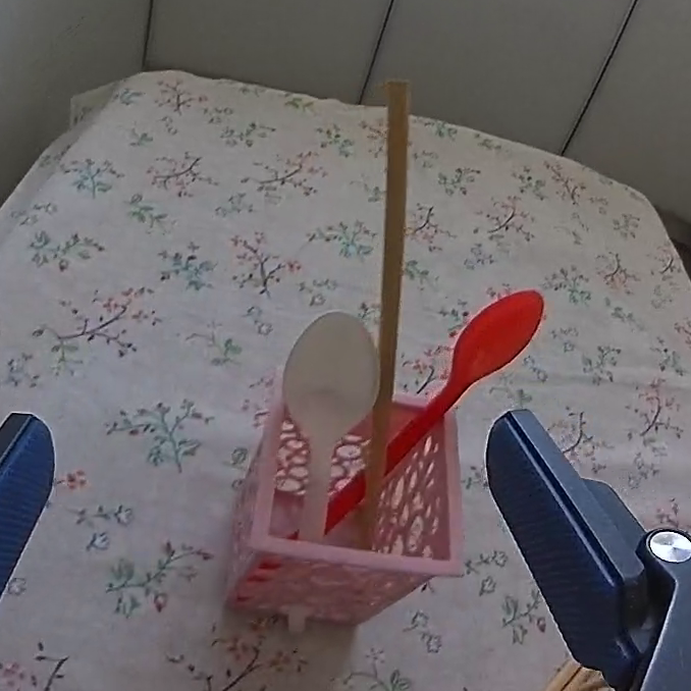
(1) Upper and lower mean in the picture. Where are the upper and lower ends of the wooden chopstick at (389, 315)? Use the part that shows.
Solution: (400, 81) and (367, 547)
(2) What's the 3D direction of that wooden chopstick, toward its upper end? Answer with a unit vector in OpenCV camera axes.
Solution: x=0.05, y=-0.93, z=-0.37
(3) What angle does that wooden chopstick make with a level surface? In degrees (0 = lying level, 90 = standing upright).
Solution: 59 degrees.
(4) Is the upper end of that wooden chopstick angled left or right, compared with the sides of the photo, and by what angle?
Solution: Right by 4 degrees.
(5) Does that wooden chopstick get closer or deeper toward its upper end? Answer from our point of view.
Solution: Closer.
